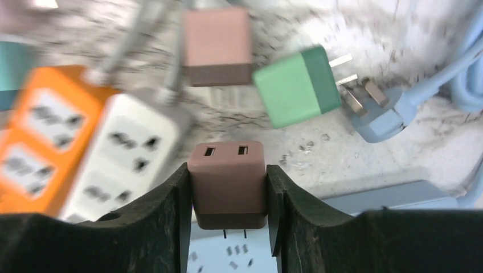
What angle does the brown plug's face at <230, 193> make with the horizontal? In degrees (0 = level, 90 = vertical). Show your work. Normal (right, down, forward): [-0.06, 0.35, -0.93]
Up: [-0.07, 0.30, -0.95]
Result: 3°
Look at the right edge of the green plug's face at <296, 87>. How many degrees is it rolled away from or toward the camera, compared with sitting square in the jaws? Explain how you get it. Normal (right, down, forward): [-0.11, 0.30, -0.95]
Line between the fingertips: [1.00, -0.01, 0.00]
Result: toward by 6°
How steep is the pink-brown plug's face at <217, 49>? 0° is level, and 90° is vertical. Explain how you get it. Normal (right, down, forward): [-0.08, 0.27, -0.96]
Up: [-0.07, 0.30, -0.95]
Result: 2°
